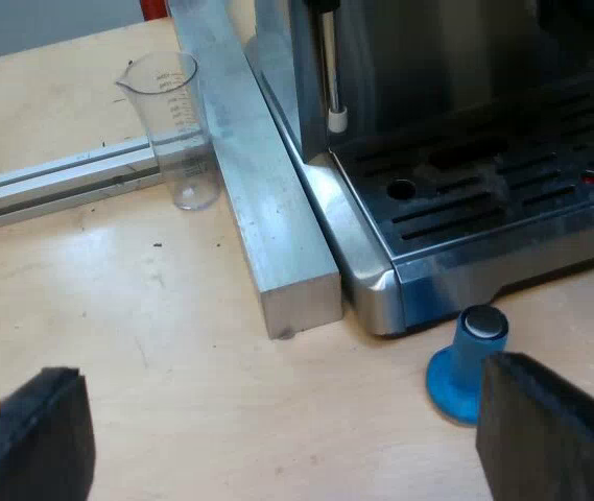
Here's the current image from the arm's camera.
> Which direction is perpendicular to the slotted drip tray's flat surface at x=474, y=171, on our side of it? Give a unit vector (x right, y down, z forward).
(-0.09, -0.65, -0.76)
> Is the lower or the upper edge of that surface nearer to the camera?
lower
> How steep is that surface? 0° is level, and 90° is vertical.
1 degree
